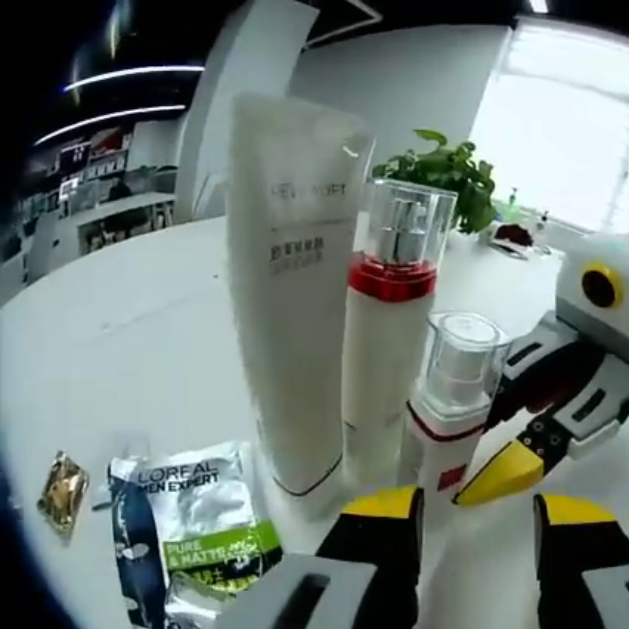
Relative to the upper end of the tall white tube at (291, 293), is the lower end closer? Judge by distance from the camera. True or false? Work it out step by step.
Ends: lower (315, 493); upper (320, 95)
Axis, upper to lower (right, down, forward): (0.00, 0.92, 0.39)
Result: false
